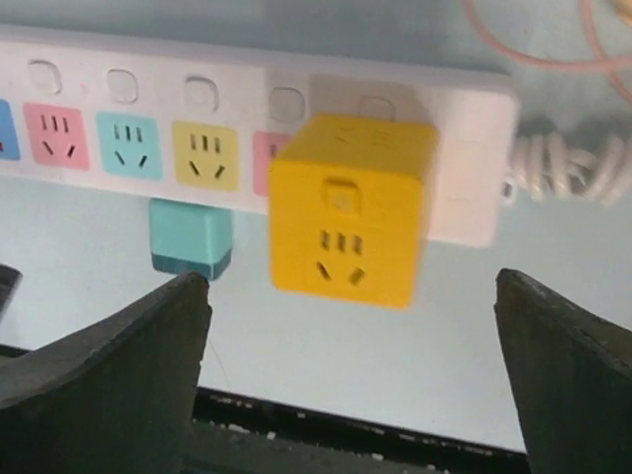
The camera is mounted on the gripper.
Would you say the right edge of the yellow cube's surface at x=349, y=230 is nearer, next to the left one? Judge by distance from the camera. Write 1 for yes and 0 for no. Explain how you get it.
Normal (right, down, forward): x=-0.28, y=0.47, z=-0.84
Result: 1
